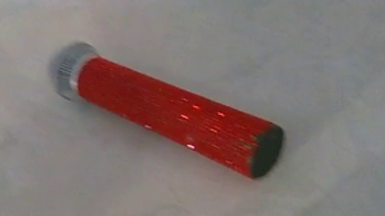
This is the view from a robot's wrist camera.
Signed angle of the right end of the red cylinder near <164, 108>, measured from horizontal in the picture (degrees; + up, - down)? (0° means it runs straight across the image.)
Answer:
-25
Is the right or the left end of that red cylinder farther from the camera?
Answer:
the left end
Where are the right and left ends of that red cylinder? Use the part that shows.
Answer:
<277, 160> and <52, 57>
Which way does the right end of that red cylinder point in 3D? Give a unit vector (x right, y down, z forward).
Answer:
x=0.75, y=0.34, z=-0.57
